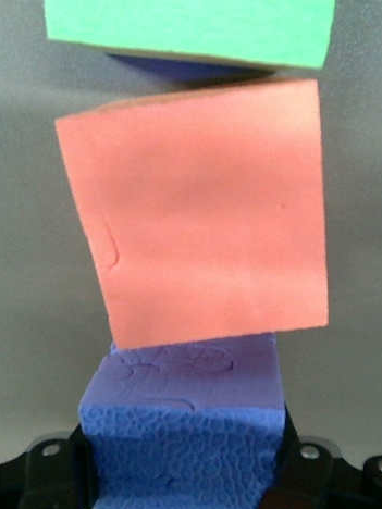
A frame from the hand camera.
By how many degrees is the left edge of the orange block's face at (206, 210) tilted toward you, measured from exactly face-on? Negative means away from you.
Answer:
-2
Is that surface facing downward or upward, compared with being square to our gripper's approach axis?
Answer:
Downward
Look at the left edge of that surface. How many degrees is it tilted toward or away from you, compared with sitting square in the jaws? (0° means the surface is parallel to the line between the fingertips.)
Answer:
0°
